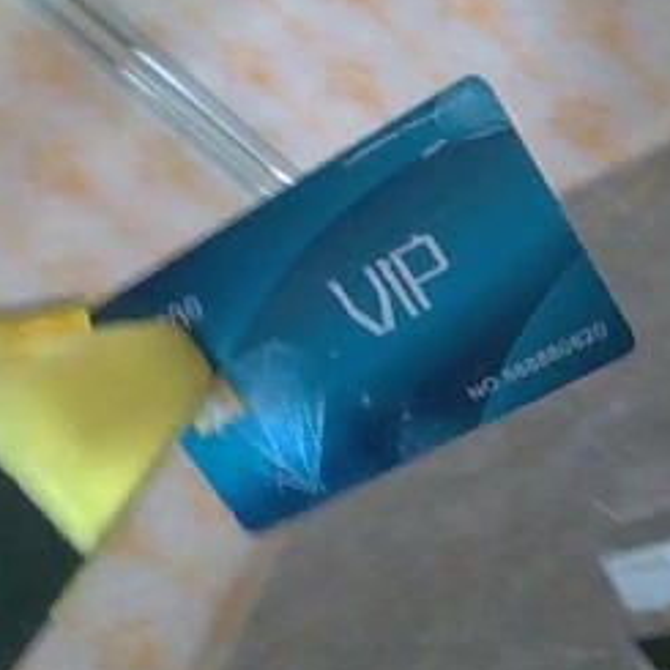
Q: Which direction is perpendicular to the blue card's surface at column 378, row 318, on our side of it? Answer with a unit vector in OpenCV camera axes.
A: [-0.24, 0.34, -0.91]
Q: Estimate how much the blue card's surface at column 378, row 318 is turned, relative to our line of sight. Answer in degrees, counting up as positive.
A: -19
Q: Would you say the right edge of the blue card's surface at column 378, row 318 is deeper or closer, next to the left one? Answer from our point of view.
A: closer
